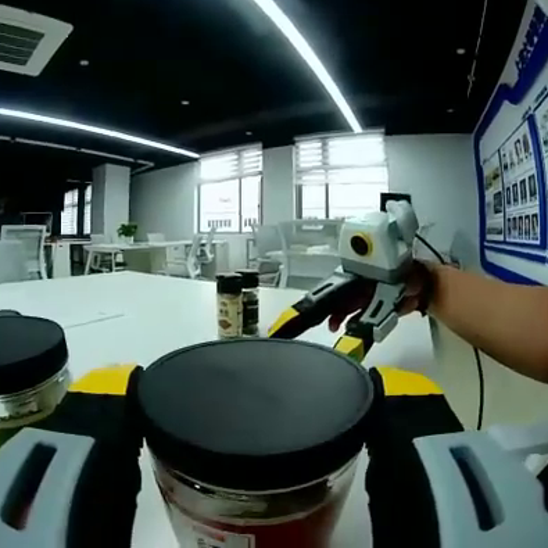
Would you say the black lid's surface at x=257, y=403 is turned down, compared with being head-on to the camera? no
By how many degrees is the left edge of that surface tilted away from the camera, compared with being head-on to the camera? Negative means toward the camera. 1
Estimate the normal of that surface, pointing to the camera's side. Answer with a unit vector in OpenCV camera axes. (-0.01, -0.97, -0.24)
